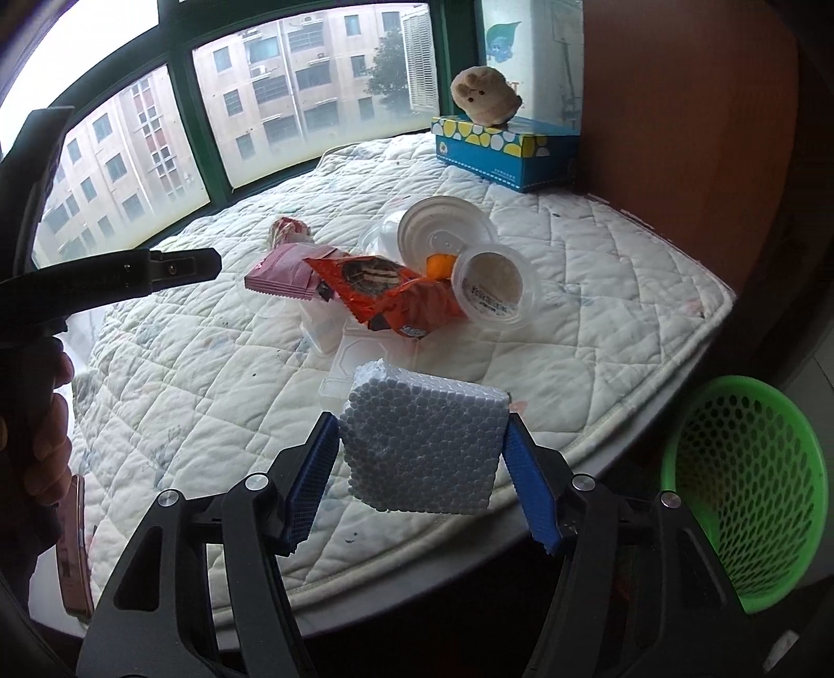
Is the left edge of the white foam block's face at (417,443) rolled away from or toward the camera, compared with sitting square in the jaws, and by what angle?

Away by 5°.

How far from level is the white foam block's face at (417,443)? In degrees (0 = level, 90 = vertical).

51°.

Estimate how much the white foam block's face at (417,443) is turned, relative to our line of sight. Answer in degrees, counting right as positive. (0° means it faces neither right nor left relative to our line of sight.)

-6

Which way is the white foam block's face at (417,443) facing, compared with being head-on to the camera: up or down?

Down.

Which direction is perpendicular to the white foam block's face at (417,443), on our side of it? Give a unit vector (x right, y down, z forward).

[-0.09, 0.17, -0.98]

